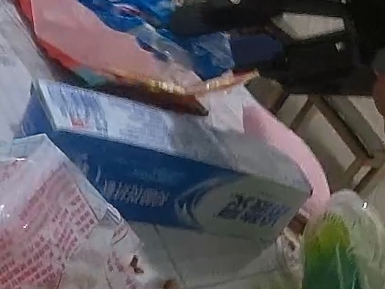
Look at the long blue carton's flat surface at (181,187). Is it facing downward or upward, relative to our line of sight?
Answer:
Downward.
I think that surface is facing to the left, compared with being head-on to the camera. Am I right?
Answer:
No.
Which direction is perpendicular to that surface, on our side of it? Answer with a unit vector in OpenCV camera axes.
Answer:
x=0.46, y=0.61, z=-0.65
